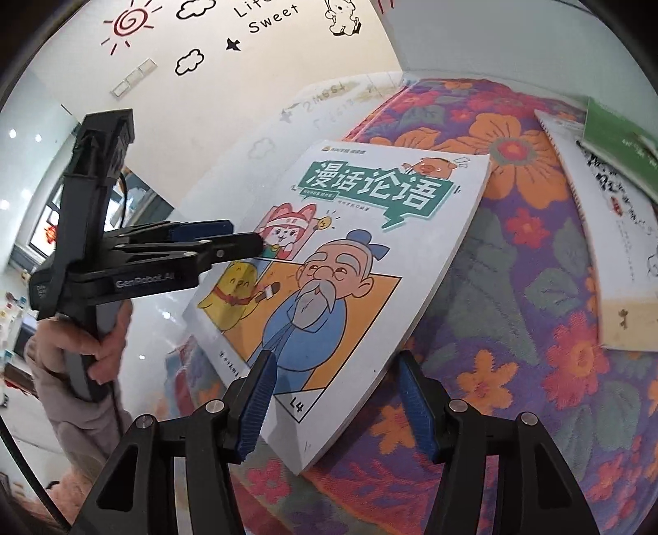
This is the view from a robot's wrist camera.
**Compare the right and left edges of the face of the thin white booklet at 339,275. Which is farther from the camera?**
The left edge.

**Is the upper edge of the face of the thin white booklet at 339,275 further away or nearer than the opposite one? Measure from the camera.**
Further away.

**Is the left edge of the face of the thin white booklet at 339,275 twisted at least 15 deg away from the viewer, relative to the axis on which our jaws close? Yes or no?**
Yes.

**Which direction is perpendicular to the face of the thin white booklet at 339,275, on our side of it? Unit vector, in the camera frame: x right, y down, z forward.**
[-0.45, -0.50, -0.74]

